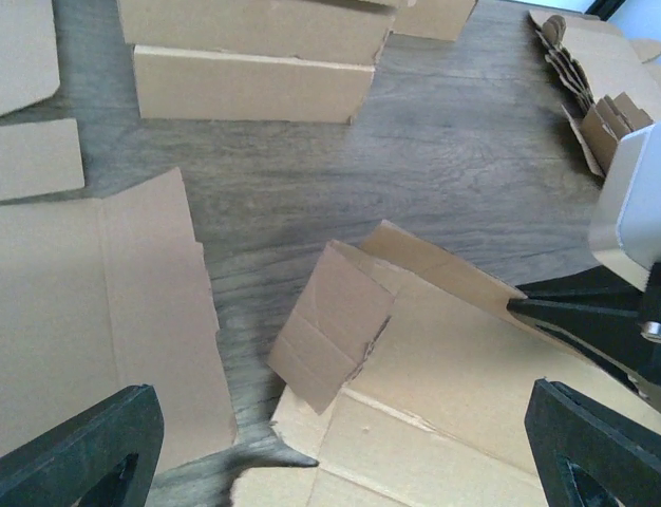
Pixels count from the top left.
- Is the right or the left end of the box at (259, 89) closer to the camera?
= left
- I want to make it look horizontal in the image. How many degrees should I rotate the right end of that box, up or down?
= turn it up by 5 degrees
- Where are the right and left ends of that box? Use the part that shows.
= (372, 99) and (135, 80)
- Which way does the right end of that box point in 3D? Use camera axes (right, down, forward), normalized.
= [0.91, -0.09, 0.40]
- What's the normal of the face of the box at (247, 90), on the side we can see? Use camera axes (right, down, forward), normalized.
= [0.25, 0.90, -0.37]
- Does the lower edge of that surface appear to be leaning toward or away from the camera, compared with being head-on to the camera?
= away
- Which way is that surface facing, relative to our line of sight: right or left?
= right
